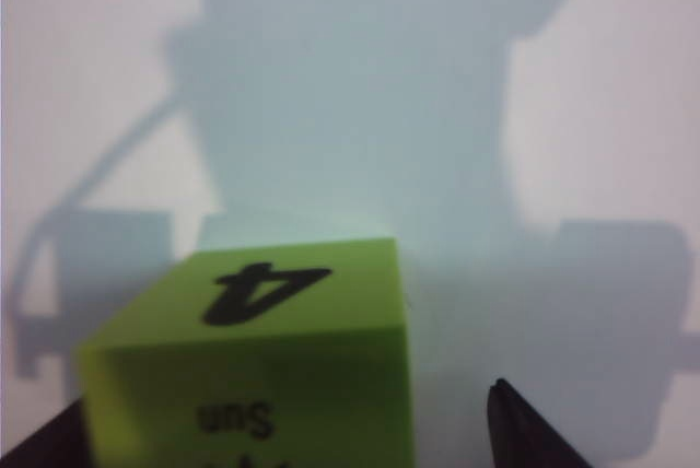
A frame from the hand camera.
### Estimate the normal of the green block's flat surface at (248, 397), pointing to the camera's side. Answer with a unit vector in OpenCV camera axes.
(-0.01, 0.22, -0.97)

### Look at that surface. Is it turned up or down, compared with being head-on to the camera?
down

